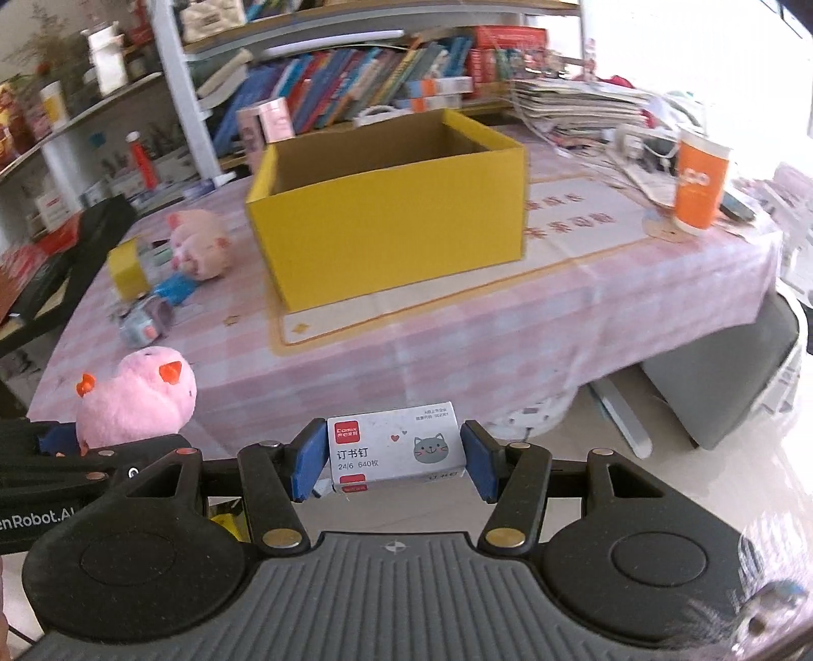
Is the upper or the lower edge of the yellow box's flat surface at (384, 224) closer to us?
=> Upper
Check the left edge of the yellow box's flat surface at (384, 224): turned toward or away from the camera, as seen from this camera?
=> Toward
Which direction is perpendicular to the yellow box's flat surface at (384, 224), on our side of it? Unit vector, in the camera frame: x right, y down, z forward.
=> (0.22, 0.66, -0.71)
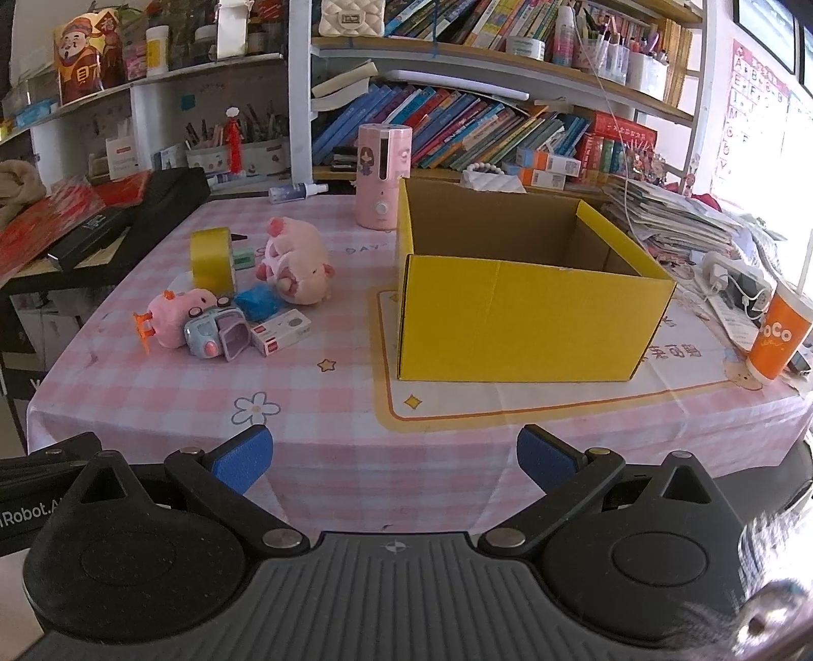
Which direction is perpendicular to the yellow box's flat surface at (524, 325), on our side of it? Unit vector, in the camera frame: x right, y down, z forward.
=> (0.02, 0.61, -0.79)
